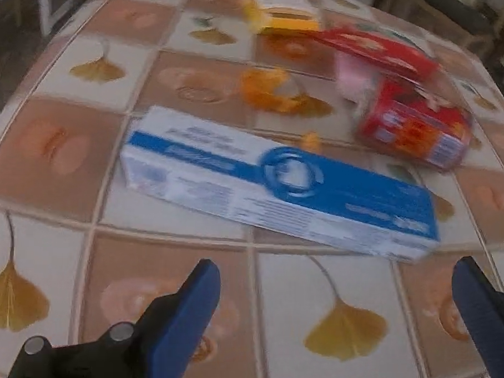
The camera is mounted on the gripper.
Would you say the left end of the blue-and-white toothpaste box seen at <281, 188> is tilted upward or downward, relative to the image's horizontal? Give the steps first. Ends: left <124, 141>; right <441, 231>
Result: Upward.
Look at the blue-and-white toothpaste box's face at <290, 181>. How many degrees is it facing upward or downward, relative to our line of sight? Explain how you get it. Normal (right, down, forward): x=0.18, y=-0.59, z=-0.79
Result: Upward by 39 degrees.
